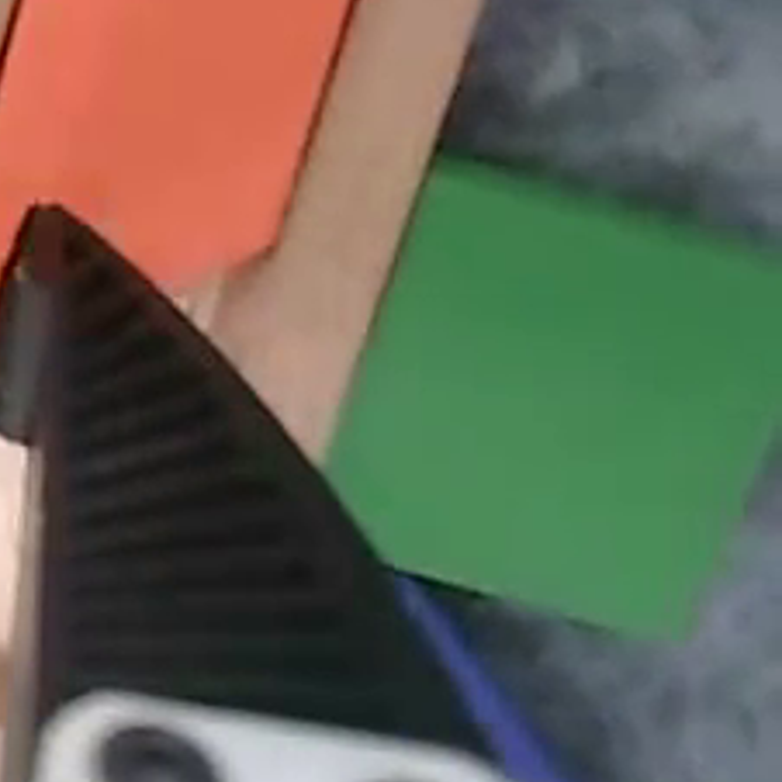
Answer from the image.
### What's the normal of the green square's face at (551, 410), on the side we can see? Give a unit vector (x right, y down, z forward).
(0.27, 0.40, -0.87)

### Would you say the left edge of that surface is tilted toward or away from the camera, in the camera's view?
toward the camera

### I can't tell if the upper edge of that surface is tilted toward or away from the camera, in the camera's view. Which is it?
toward the camera

